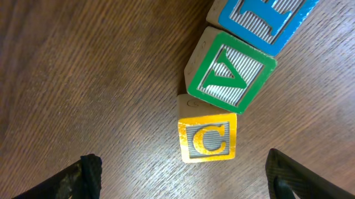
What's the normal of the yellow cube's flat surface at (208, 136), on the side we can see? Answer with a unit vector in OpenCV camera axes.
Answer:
(-0.01, 0.43, -0.90)
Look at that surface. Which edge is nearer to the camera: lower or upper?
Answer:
Upper.
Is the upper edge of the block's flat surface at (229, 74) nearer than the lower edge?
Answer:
Yes.
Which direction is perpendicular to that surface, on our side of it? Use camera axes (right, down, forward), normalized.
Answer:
(0.01, 0.43, -0.90)
